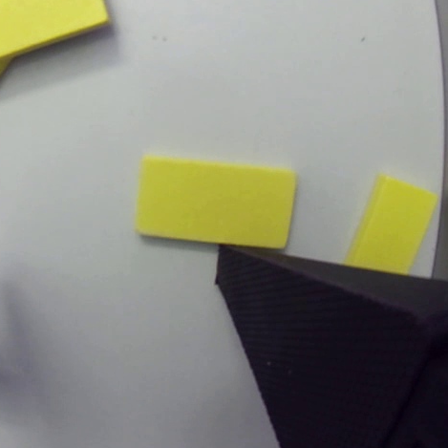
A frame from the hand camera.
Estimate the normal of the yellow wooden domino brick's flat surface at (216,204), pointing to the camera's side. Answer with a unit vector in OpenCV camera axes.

[0.09, 0.28, -0.96]

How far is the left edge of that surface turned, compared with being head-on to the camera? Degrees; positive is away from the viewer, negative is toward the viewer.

-4

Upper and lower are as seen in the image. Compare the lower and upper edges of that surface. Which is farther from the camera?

lower

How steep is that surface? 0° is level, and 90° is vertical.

0 degrees

